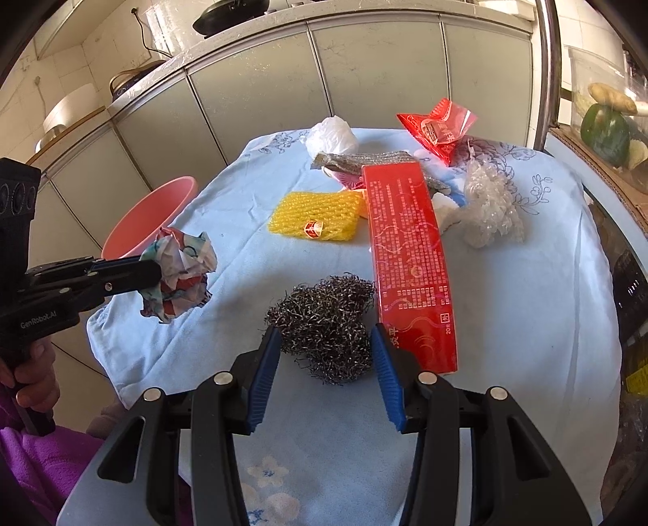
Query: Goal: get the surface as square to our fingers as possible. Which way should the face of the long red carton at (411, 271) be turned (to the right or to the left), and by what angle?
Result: turn it 16° to the right
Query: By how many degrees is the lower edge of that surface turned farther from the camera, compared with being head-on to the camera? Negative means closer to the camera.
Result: -19
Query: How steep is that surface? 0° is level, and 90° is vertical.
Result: 19°
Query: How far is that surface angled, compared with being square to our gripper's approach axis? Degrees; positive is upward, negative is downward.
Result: 34
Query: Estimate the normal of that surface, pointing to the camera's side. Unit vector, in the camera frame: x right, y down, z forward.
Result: (-0.22, -0.36, -0.91)
